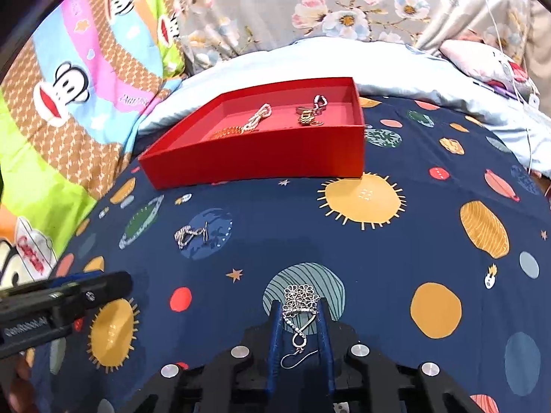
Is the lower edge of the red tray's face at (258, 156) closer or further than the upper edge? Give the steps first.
Normal (right, down, forward): (-0.22, 0.69, -0.69)
Result: Further.
